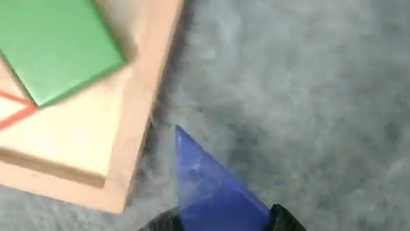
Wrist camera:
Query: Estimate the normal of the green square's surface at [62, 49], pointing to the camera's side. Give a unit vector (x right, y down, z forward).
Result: [0.01, 0.11, -0.99]
